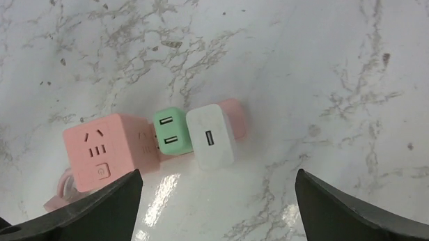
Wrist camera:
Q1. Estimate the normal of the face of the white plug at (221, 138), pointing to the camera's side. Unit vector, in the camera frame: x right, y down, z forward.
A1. [-0.19, -0.13, -0.97]

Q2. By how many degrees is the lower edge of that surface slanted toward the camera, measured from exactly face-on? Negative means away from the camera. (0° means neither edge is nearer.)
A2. 4

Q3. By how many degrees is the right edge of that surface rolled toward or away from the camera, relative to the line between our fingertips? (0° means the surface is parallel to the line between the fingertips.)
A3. 9 deg toward.

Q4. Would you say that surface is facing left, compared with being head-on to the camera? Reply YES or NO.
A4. YES

